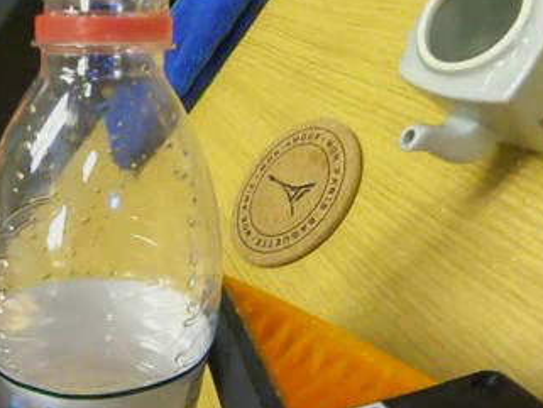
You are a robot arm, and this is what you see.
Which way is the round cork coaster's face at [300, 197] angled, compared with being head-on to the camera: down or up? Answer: up
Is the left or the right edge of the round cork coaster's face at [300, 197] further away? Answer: left
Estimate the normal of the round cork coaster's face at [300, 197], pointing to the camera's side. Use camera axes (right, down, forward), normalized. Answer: x=-0.68, y=-0.40, z=-0.61
